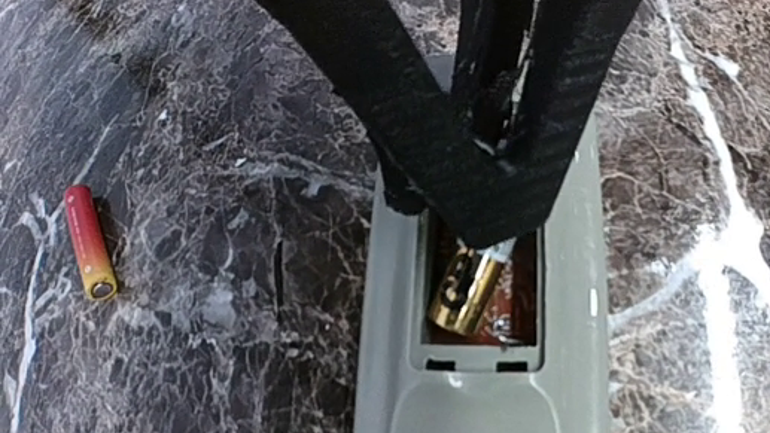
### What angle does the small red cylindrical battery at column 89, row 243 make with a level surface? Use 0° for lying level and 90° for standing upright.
0 degrees

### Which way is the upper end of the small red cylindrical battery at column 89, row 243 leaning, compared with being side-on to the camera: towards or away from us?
Away from us

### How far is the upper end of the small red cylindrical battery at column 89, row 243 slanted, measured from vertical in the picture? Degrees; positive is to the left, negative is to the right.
15

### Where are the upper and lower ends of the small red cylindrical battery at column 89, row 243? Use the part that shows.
column 75, row 185 and column 105, row 300

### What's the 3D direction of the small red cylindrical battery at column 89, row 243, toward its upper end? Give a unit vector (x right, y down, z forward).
x=-0.52, y=-0.70, z=0.48

